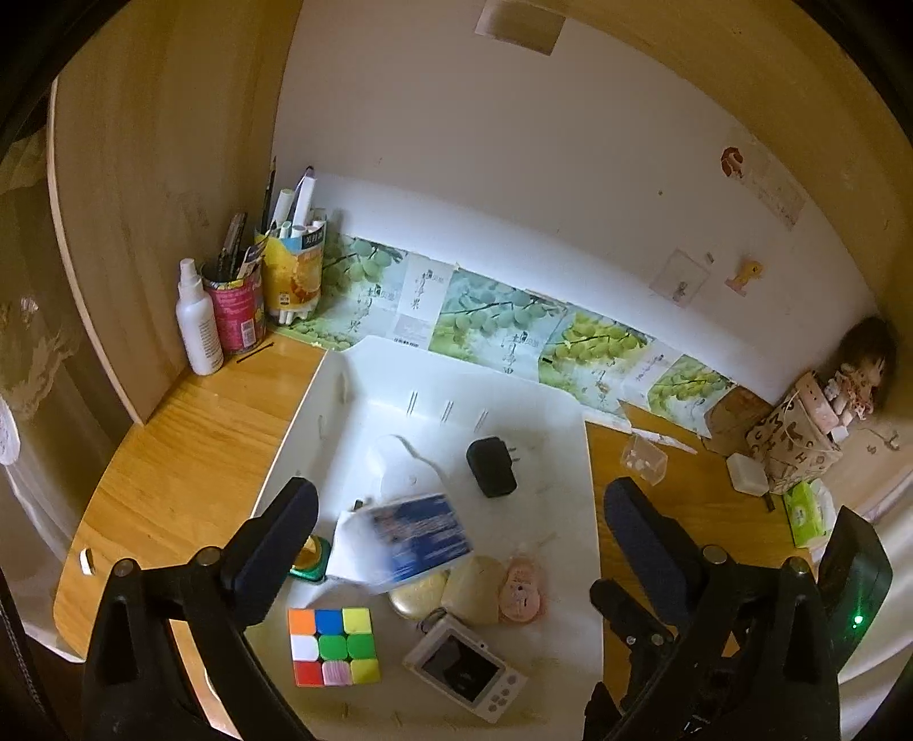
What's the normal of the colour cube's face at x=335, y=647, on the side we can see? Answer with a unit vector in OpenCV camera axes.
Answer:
(0.31, -0.69, -0.66)
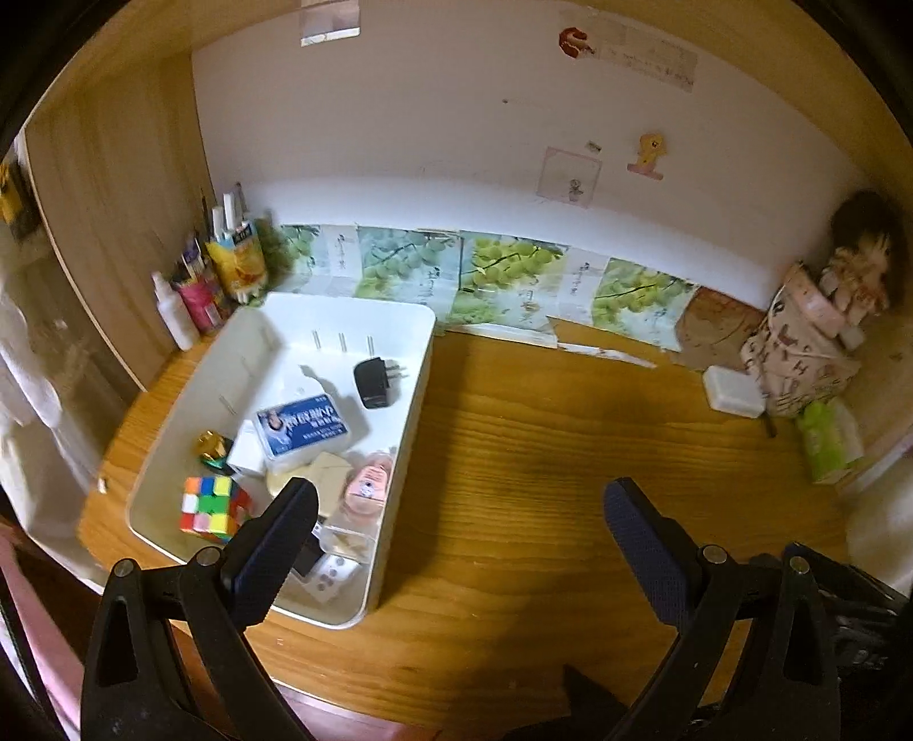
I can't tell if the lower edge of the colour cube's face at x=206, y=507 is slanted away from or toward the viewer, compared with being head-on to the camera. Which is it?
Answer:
Toward
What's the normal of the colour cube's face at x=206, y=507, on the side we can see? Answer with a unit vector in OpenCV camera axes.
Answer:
(0.08, -0.65, -0.75)
